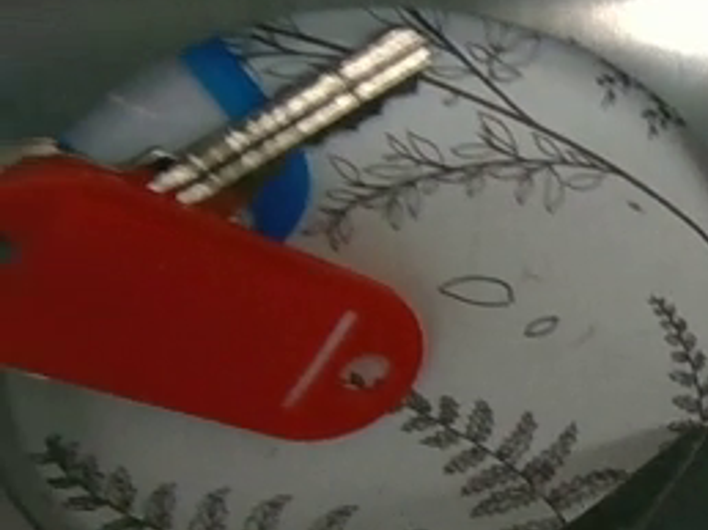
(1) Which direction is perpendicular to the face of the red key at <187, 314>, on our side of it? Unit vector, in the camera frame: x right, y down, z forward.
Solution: x=0.21, y=0.45, z=-0.87
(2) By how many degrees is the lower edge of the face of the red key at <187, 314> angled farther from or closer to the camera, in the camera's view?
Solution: farther from the camera by 29°
